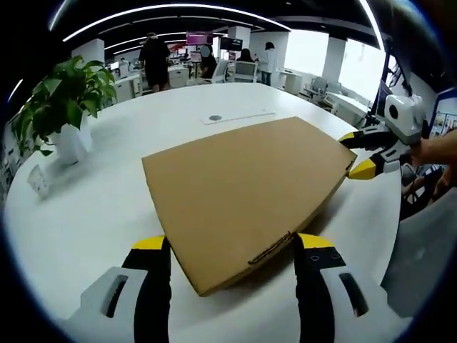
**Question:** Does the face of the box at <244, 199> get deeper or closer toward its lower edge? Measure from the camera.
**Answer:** closer

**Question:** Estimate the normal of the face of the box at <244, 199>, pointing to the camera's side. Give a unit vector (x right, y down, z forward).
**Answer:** (0.06, -0.70, -0.71)

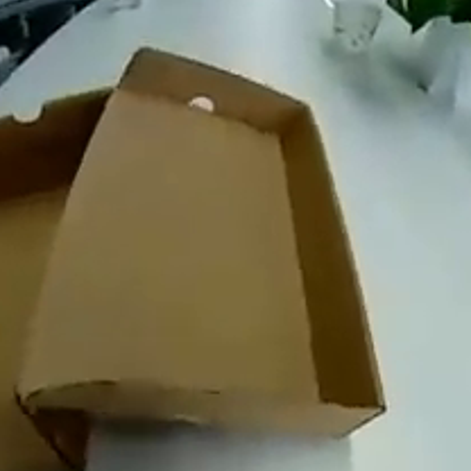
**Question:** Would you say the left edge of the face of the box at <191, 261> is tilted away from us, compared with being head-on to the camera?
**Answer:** no

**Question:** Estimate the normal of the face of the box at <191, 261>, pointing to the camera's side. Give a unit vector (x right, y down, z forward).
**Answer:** (0.49, -0.66, -0.57)

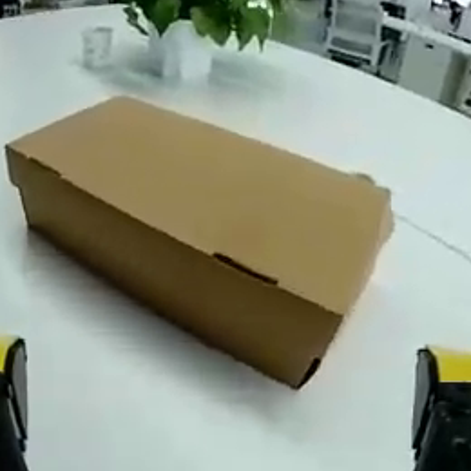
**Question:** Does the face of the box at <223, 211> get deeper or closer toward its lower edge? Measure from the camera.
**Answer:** closer

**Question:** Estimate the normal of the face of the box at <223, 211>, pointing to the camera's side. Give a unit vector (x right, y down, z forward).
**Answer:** (0.13, -0.76, -0.64)

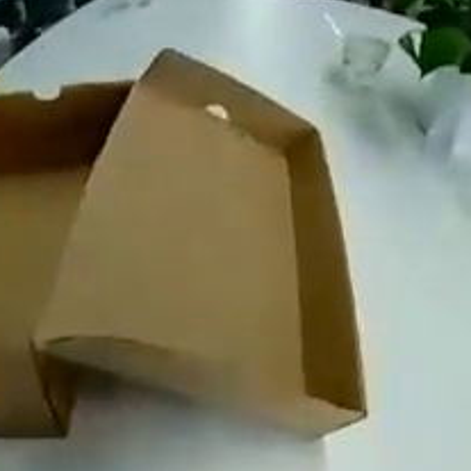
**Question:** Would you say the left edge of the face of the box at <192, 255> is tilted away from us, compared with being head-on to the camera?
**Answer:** no

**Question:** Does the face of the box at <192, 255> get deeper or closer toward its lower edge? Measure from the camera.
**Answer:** closer

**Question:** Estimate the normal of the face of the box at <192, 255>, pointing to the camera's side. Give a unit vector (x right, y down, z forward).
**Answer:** (0.62, -0.59, -0.52)

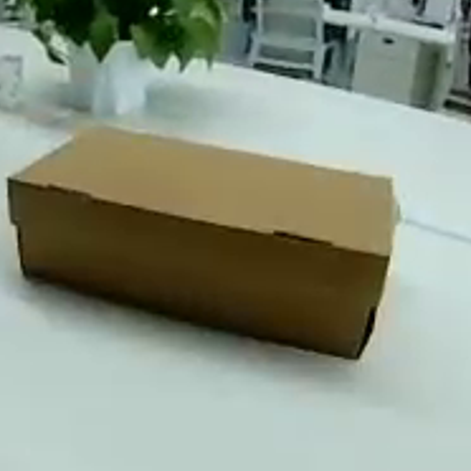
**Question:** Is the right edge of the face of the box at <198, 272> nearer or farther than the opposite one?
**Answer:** nearer

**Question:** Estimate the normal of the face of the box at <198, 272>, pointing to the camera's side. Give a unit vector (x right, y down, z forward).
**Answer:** (-0.27, 0.47, -0.84)

